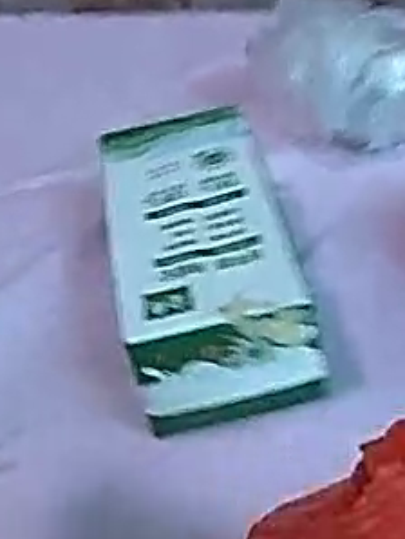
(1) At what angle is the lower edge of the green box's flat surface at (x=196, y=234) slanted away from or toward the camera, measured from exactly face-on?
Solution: 56° toward the camera
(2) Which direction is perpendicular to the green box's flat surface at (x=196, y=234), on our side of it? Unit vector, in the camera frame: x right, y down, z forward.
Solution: (-0.17, -0.80, -0.58)
